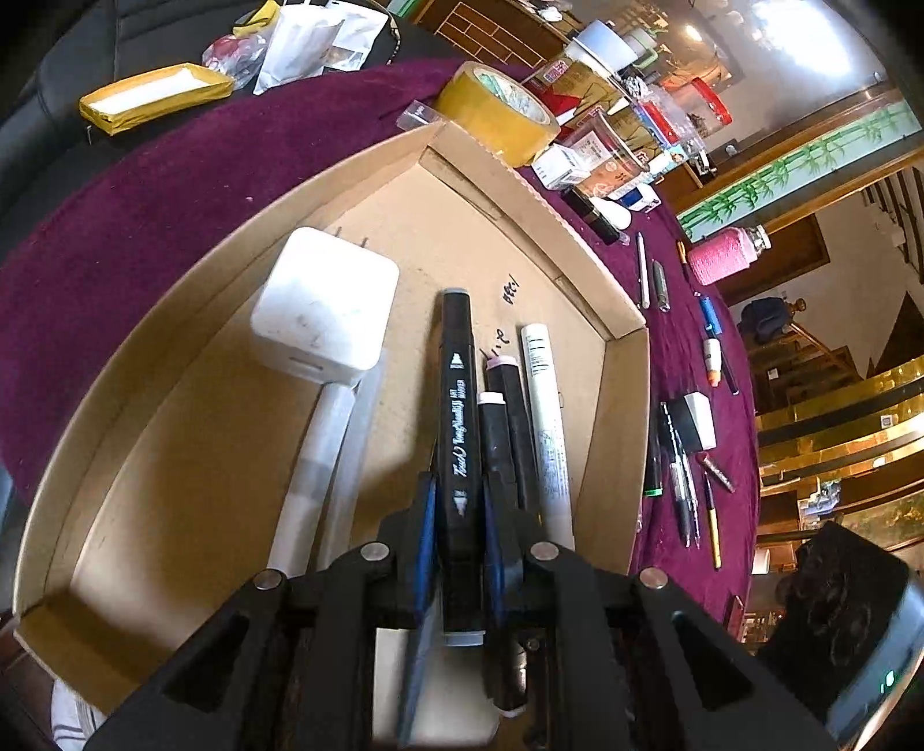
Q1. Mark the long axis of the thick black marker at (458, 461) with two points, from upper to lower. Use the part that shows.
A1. (456, 289) and (461, 632)

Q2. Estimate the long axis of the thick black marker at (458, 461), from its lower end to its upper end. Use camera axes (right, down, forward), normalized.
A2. [-0.02, -0.84, 0.55]

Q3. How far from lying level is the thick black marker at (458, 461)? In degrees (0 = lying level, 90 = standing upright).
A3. 10°

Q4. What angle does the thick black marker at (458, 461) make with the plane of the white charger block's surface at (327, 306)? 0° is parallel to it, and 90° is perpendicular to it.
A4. 11°

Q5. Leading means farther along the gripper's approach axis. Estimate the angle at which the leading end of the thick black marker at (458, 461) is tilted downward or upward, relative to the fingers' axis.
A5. 44° upward

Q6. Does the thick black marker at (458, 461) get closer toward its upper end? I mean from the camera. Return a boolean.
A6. false

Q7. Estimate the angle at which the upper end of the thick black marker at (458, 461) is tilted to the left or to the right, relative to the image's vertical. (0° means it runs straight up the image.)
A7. 1° to the left

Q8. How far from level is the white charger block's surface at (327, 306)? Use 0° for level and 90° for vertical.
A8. 1°

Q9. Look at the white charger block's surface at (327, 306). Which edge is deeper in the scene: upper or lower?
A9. the upper edge

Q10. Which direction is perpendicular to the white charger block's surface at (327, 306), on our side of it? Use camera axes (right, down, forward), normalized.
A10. [0.56, -0.29, -0.78]

